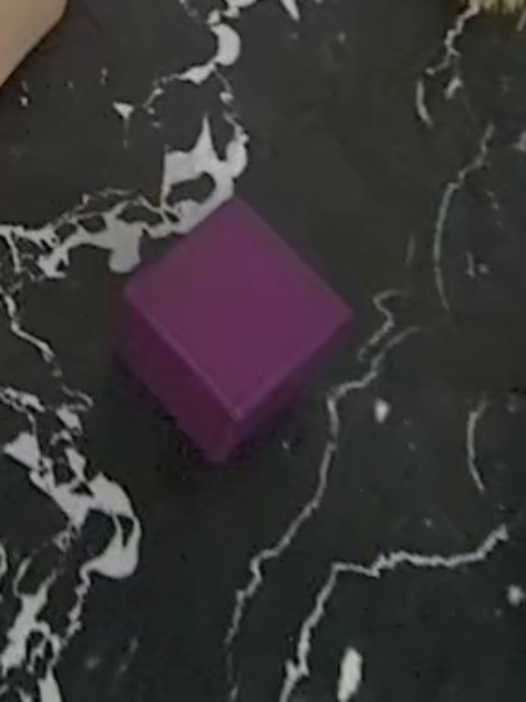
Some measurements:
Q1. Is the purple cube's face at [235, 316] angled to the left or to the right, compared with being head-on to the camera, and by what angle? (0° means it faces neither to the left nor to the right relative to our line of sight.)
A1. 10 degrees right

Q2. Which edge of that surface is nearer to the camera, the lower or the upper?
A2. Lower

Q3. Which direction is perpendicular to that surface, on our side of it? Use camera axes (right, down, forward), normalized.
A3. [0.18, -0.35, -0.92]

